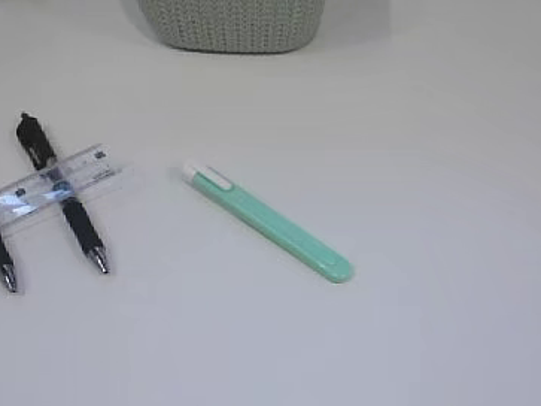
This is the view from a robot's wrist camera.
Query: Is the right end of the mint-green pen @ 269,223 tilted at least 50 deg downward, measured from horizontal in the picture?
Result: no
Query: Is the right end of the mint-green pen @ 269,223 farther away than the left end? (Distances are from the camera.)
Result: no
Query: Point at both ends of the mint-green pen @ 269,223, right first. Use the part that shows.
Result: 350,279 and 185,164
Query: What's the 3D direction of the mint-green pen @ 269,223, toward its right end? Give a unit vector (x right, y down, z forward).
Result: [0.75, 0.51, -0.42]
